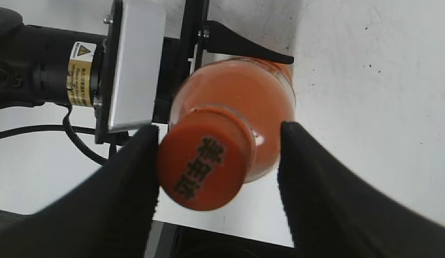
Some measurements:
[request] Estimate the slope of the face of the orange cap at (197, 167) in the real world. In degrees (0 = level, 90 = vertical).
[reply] 8°.
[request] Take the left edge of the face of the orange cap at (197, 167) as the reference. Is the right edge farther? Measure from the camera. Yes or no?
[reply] No.
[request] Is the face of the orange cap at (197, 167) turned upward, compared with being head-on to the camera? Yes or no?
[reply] No.
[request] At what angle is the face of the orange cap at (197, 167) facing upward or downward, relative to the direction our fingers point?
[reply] Up by 26°.
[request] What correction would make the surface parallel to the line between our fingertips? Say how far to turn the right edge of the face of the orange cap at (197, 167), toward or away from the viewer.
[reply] Turn it away from the viewer by 8°.
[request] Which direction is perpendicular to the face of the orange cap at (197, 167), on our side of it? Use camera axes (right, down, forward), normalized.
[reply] (-0.11, 0.13, -0.99)
